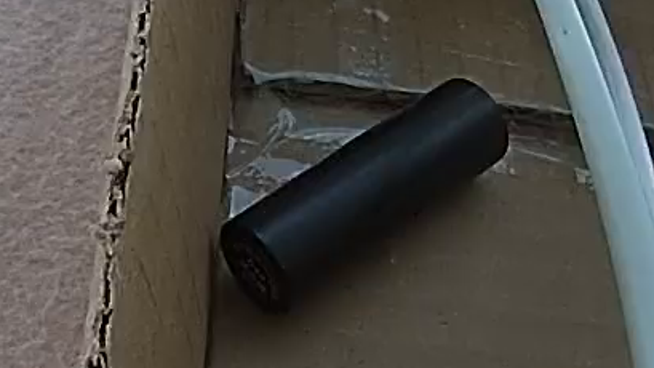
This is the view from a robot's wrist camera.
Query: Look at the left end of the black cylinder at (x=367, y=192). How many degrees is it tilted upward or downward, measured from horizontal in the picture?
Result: 34 degrees downward
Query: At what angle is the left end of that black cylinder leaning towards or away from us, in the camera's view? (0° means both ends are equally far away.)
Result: 34 degrees towards us
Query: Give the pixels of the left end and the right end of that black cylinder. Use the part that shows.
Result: (x=233, y=282) and (x=501, y=102)
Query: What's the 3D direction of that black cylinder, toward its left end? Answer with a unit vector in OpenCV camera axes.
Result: [-0.72, 0.47, -0.51]
